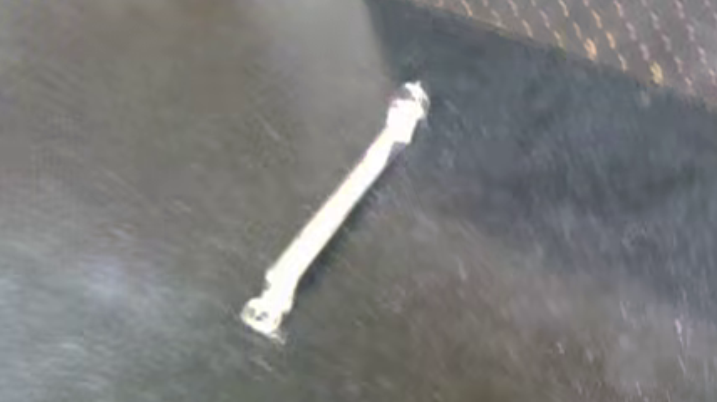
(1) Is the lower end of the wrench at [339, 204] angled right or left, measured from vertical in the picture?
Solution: left
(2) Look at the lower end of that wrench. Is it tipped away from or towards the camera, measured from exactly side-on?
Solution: towards
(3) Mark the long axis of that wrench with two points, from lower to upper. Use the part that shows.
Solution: [246, 325] and [427, 90]
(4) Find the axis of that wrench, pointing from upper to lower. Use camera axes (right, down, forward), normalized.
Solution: x=-0.55, y=0.75, z=-0.37
